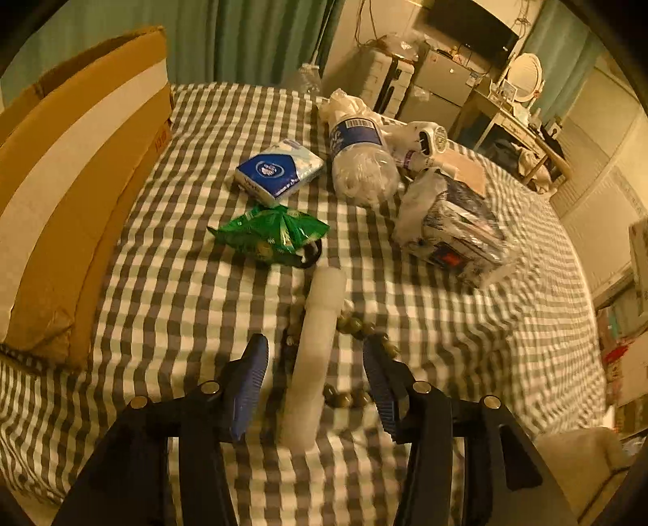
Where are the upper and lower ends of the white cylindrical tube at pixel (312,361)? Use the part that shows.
(331,266) and (291,454)
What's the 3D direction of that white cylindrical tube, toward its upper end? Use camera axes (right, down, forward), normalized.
[0.18, -0.84, 0.51]
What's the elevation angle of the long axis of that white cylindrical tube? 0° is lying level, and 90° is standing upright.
3°.
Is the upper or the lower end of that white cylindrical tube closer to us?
The lower end.
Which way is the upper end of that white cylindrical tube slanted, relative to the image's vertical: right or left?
Right.
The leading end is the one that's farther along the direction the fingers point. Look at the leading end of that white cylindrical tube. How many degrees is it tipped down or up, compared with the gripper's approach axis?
47° up.
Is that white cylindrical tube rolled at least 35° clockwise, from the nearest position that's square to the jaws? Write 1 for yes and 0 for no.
0
